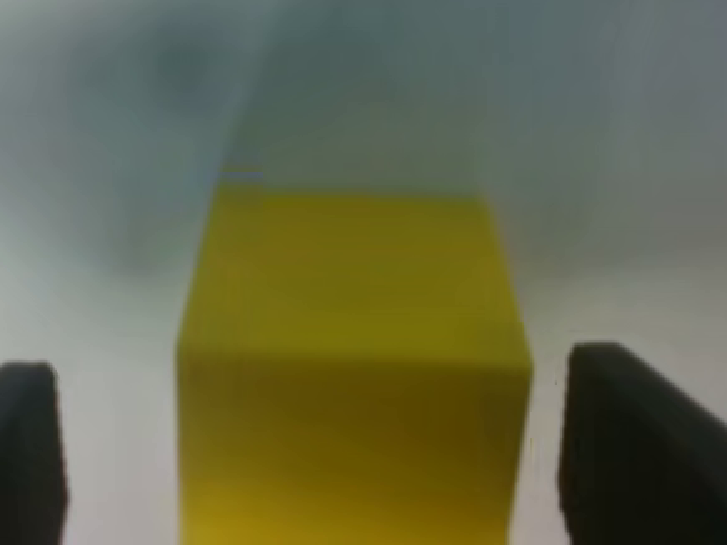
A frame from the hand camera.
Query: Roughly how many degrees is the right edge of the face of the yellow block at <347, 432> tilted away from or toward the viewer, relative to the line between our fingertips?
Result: toward by 3°
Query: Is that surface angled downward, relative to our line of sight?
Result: yep
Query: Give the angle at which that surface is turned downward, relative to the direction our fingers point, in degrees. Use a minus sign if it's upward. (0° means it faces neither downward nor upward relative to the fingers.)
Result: 1
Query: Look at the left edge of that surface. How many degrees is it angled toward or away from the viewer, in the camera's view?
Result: toward by 3°
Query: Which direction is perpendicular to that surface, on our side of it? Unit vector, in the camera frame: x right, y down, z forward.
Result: [0.06, 0.50, -0.86]
